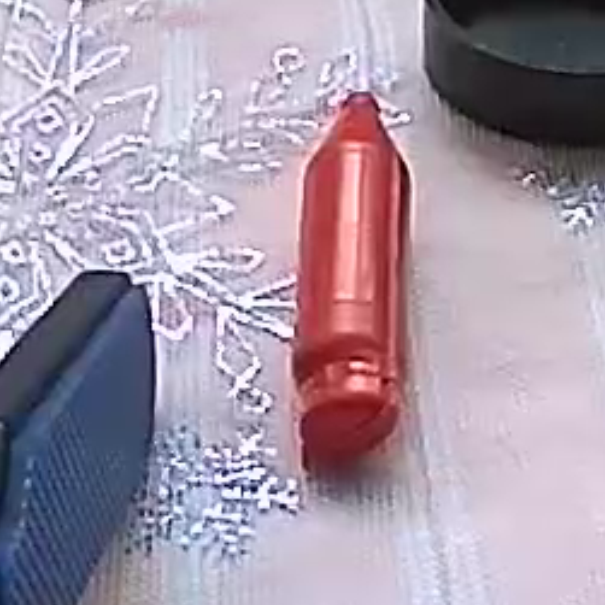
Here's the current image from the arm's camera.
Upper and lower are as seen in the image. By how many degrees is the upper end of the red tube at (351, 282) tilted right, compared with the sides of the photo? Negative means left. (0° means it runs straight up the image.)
2
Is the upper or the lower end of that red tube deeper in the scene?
upper
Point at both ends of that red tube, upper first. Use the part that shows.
(357, 94) and (346, 469)
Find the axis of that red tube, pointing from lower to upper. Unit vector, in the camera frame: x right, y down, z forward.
x=0.04, y=-0.72, z=0.69
